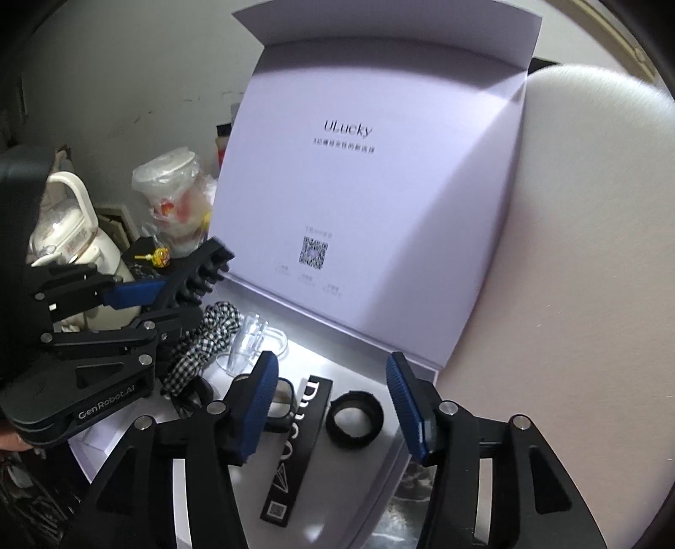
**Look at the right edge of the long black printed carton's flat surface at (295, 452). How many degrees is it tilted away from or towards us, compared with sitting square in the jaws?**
1° towards us

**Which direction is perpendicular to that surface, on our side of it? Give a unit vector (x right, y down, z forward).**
[-0.01, -0.71, -0.71]

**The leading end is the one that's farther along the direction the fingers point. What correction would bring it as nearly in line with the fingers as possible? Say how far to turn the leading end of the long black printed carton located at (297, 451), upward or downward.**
Turn it 33° downward

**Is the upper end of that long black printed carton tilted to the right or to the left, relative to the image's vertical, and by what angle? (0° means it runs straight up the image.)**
19° to the right

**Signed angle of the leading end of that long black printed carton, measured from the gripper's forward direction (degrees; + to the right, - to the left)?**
18

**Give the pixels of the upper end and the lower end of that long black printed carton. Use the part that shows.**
(321, 377) and (272, 524)

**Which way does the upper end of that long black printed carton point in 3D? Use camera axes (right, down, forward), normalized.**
[0.25, -0.68, 0.69]

